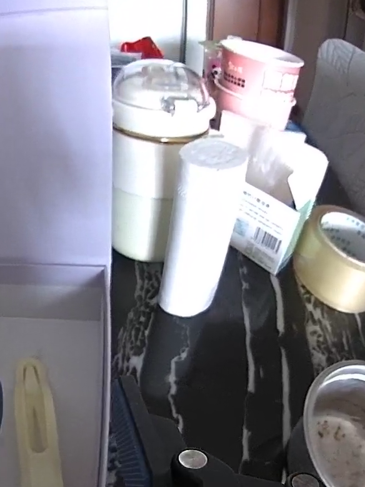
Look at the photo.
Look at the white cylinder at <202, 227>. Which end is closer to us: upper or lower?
upper
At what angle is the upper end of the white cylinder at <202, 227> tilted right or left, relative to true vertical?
left by 1°
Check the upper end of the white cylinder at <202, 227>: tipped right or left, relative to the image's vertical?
right
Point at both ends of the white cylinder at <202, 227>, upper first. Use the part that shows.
<218, 137> and <181, 317>
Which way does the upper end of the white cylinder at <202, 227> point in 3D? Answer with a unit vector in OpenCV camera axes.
x=0.15, y=-0.79, z=-0.60
